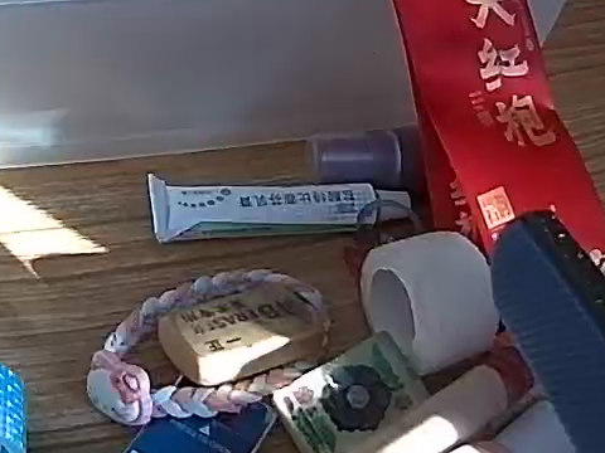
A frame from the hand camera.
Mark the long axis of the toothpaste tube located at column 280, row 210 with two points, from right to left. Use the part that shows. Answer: column 412, row 203 and column 148, row 213
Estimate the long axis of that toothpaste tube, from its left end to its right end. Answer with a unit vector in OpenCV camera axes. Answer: x=0.96, y=-0.04, z=0.26
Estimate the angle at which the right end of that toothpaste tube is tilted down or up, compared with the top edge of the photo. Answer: 2 deg up
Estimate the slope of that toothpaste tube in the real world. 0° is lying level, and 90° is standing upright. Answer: 3 deg
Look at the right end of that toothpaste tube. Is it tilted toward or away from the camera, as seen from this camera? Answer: away
